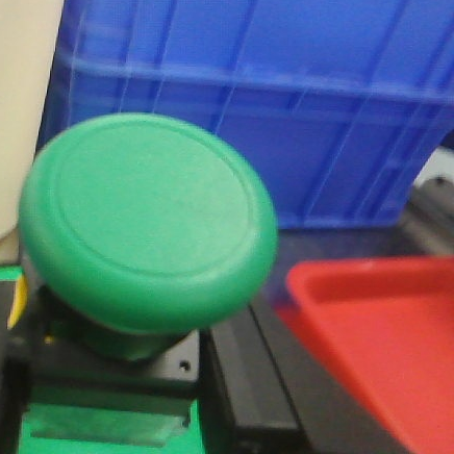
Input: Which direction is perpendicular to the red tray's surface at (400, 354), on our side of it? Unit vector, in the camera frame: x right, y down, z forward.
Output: (0.31, -0.77, -0.56)
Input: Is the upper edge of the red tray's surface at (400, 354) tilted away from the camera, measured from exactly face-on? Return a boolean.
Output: True
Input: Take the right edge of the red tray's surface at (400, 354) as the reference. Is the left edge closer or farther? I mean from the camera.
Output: Closer
